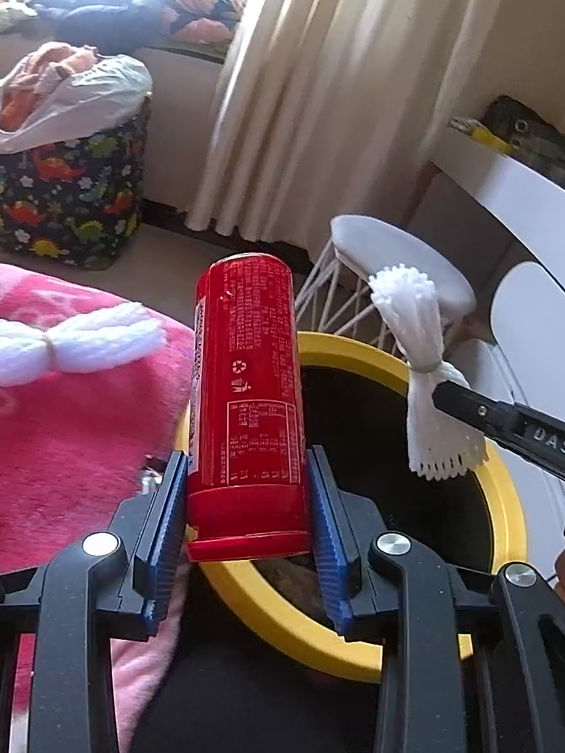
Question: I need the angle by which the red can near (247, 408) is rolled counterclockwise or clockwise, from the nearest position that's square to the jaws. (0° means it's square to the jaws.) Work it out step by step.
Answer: Ends: upper (246, 254); lower (249, 561)
Axis, lower to upper (right, down, forward): x=-0.04, y=-0.94, z=0.34
Fingers: x=-0.10, y=-0.29, z=0.95
Result: 0 degrees

